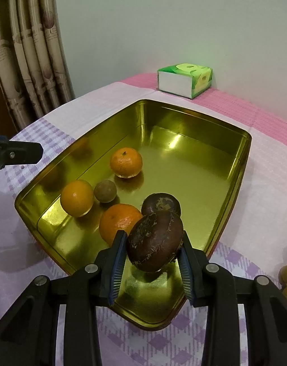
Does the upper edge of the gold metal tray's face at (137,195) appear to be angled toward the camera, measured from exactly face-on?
No.

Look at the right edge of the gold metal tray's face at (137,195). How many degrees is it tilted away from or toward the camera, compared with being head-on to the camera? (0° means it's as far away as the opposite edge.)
6 degrees toward the camera.

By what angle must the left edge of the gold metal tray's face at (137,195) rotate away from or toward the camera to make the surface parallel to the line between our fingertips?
Turn it 2 degrees toward the camera.

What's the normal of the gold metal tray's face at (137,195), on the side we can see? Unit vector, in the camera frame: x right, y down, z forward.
[-0.06, -0.62, -0.78]

